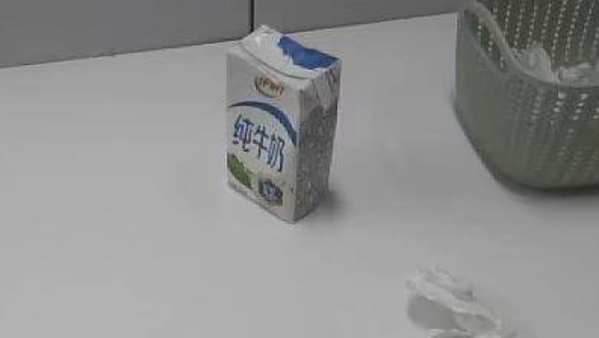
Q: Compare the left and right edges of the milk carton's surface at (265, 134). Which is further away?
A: left
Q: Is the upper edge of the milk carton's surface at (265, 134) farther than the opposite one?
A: nope
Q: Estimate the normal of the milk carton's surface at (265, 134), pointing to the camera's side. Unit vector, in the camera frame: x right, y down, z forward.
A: (-0.67, 0.41, -0.62)
